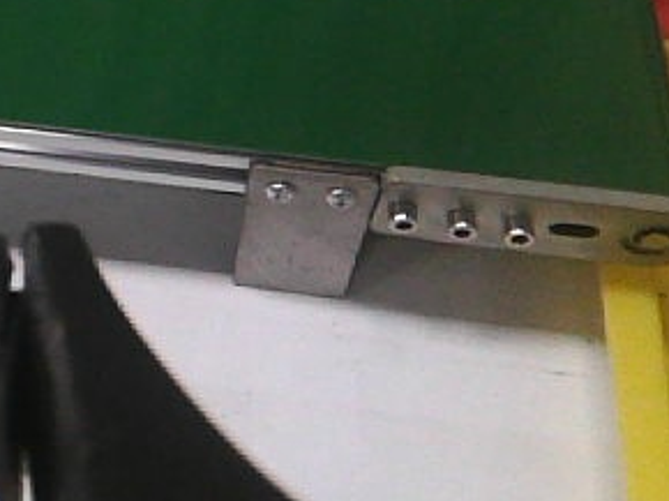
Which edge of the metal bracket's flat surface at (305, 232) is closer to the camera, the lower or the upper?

Upper

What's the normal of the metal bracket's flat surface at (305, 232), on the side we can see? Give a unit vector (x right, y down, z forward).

(-0.05, 0.87, -0.49)

